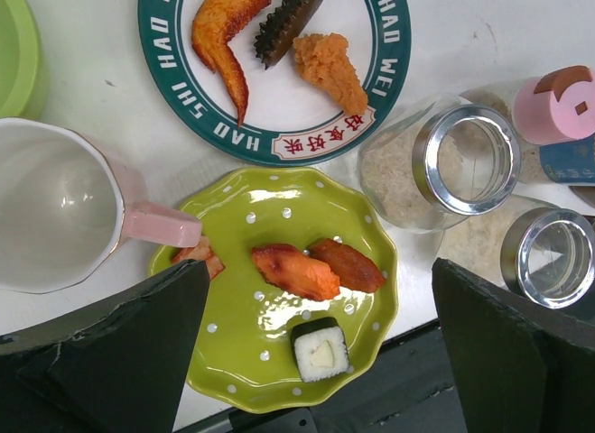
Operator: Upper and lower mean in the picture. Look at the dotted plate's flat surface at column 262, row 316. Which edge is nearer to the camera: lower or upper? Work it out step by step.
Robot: Normal (right, down, forward): x=0.16, y=0.08, z=-0.98
Result: upper
